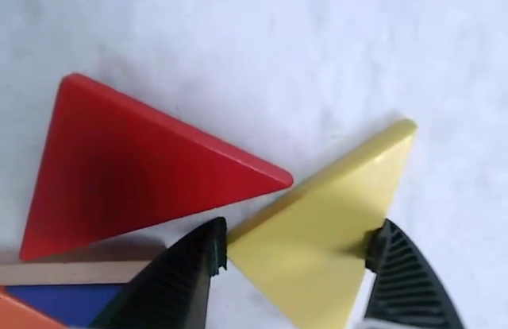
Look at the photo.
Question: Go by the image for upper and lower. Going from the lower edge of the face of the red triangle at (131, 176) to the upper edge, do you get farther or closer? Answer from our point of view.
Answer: Closer.

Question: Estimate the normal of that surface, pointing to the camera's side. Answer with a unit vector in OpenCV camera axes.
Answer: x=-0.06, y=0.42, z=-0.91

